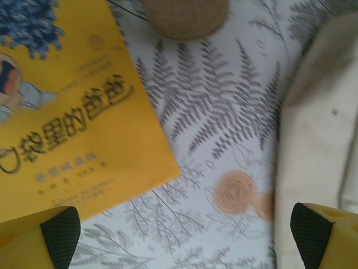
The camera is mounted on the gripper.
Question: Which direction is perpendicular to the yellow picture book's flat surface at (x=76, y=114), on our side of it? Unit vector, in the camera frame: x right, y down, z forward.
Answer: [0.20, 0.12, -0.97]

